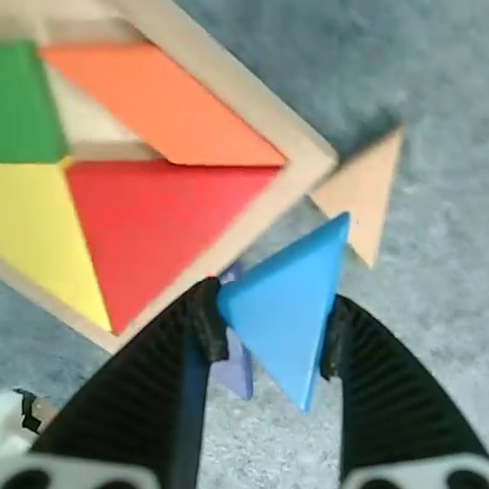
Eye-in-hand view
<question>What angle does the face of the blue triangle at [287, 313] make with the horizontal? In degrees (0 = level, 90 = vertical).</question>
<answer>23°</answer>
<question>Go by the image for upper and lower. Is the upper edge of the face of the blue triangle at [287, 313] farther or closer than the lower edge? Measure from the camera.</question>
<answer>closer</answer>
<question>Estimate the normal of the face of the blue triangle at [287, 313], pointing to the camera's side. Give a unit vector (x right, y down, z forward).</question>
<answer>x=-0.21, y=0.18, z=-0.96</answer>
